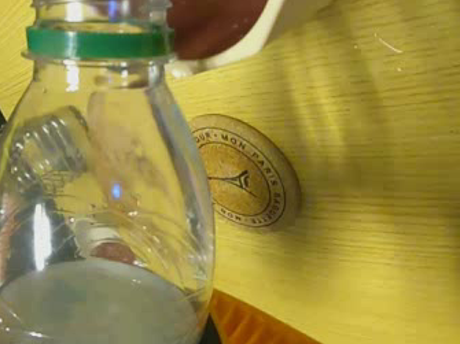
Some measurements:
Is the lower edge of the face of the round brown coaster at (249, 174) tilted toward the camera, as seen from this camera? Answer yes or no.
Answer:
No
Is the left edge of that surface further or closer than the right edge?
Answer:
Further
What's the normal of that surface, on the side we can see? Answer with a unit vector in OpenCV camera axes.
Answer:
[-0.62, 0.48, -0.62]
